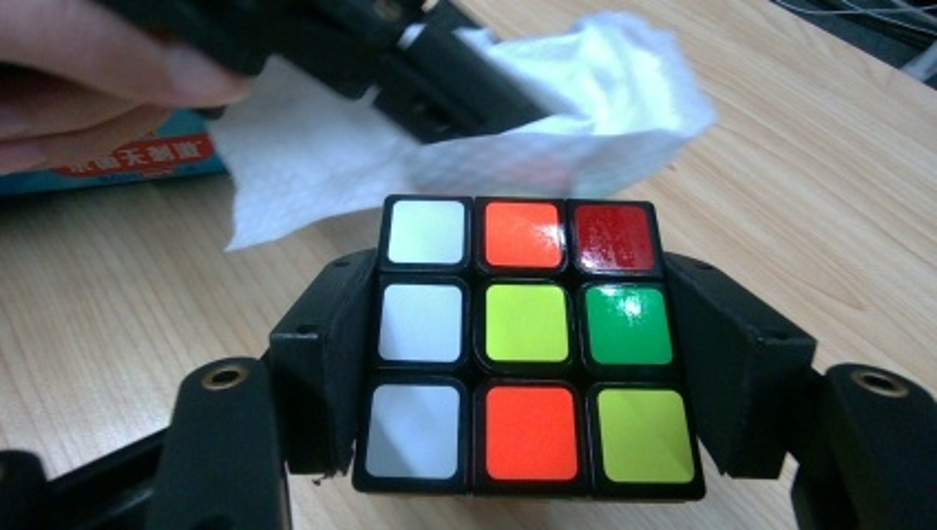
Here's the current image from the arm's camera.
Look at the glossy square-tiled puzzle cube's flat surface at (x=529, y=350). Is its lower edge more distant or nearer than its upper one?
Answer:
nearer
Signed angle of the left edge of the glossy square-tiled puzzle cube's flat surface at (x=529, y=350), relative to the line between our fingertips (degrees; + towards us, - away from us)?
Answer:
0
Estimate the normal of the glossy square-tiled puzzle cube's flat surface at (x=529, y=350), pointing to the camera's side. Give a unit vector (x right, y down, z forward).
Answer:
x=0.01, y=-0.46, z=-0.89
